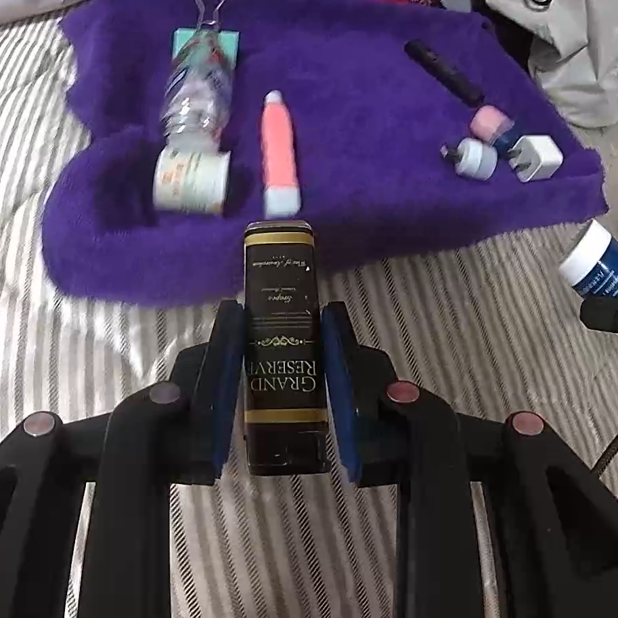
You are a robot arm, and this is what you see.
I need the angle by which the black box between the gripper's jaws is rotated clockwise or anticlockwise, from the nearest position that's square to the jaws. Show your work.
Ends: upper <278, 220>; lower <289, 475>
Axis, lower to upper (right, down, forward): (-0.06, -0.98, 0.21)
Fingers: (-0.07, -0.49, 0.87)
Result: Anticlockwise by 3°.

